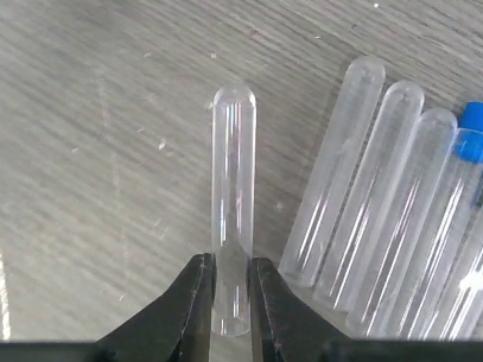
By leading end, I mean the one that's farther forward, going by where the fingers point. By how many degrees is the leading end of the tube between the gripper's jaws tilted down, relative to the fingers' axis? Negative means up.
-42
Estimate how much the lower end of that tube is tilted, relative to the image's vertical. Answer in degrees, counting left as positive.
1
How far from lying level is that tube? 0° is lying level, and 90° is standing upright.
3 deg
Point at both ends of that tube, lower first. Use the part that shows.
(229, 335) and (234, 85)
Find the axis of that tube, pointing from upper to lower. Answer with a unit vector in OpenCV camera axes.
x=-0.02, y=1.00, z=-0.03
